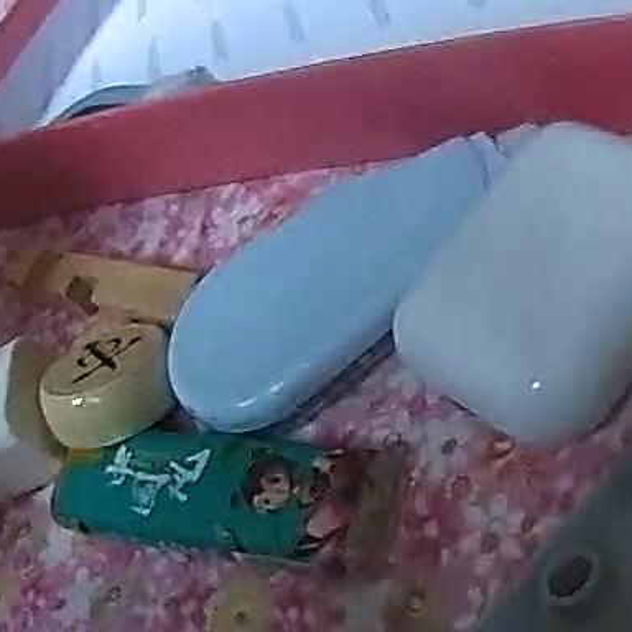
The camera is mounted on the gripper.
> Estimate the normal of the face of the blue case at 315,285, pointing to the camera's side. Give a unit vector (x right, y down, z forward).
x=-0.50, y=-0.49, z=-0.71
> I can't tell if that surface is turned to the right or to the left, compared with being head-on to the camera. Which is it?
left
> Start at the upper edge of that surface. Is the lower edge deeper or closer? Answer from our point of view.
closer
